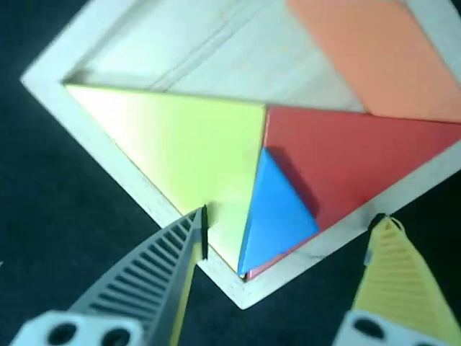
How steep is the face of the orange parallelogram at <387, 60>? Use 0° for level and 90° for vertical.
1 degree
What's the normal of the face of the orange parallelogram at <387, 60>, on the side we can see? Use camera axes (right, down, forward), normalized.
(-0.08, 0.35, -0.93)
